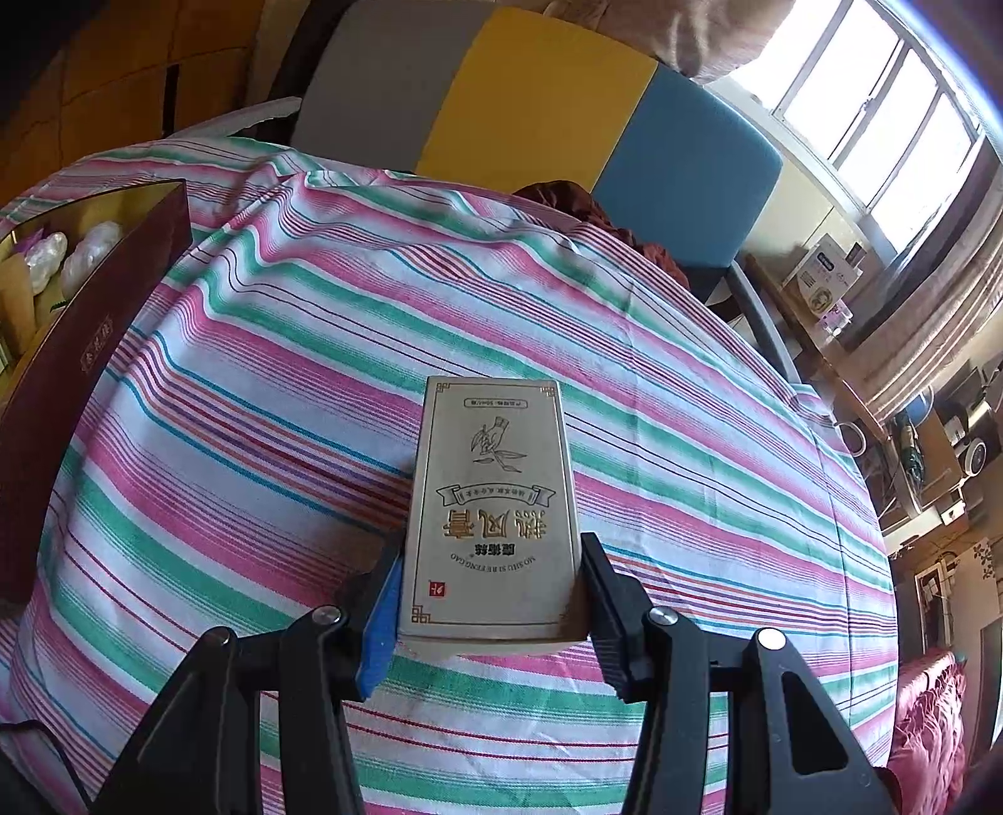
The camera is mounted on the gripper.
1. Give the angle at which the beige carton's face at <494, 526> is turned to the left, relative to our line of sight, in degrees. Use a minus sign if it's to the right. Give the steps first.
Normal (right, down, forward): [0.07, -0.63, -0.77]
Result: -4
